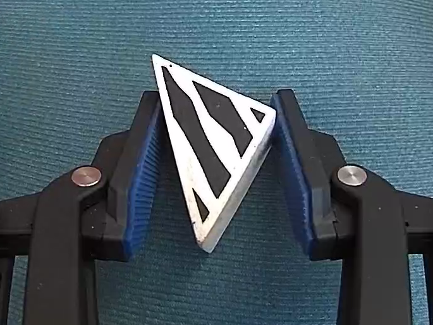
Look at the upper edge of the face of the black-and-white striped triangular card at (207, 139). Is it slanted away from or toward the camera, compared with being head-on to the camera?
away
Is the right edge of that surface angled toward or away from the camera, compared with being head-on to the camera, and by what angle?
toward by 3°
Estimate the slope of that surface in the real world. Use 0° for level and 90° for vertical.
3°
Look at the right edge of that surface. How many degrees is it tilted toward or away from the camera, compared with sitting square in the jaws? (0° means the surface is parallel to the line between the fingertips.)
toward by 3°
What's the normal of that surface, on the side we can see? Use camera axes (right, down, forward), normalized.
x=-0.03, y=-0.34, z=-0.94
